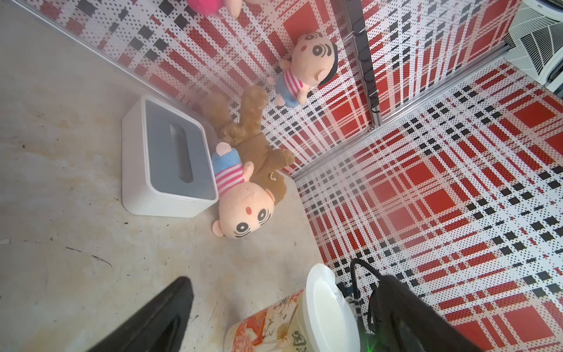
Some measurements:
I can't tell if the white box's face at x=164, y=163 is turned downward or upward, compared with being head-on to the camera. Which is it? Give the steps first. Normal (right, down, forward): (0.81, -0.49, -0.32)
Result: Up.
